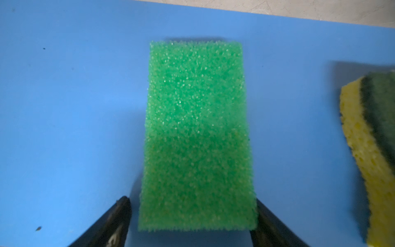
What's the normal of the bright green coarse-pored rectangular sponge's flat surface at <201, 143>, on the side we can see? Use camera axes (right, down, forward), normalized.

[0.08, -0.21, -0.97]

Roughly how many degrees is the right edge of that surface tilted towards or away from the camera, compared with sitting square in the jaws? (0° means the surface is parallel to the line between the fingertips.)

1 deg away from the camera

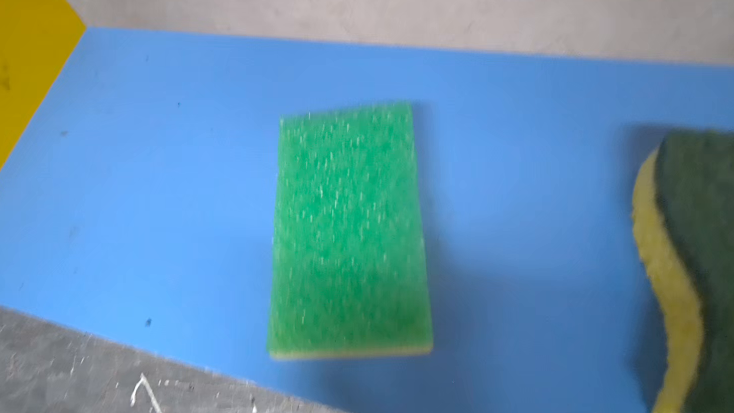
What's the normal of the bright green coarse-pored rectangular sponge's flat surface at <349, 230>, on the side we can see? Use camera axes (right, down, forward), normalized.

[-0.08, -0.50, -0.86]

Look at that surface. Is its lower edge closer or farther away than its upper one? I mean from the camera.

closer

